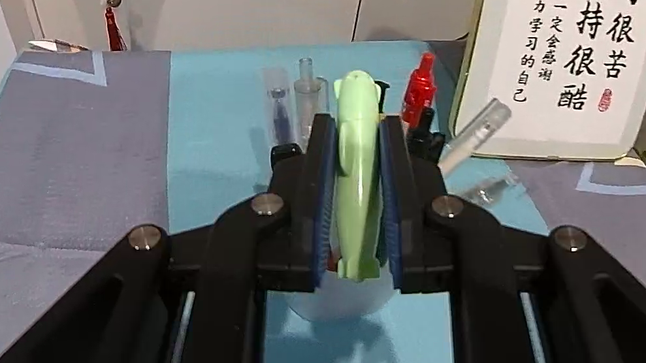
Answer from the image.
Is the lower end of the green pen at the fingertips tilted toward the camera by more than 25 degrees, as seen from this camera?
no
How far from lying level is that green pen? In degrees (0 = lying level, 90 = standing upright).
21 degrees
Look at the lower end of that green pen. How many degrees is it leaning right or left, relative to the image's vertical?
left by 1 degree
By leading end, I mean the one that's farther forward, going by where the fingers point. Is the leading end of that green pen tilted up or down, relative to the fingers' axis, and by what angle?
up by 41 degrees
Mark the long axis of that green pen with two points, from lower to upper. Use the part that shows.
column 357, row 280 and column 359, row 70
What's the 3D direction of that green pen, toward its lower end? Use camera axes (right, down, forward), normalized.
[-0.05, 0.98, -0.20]
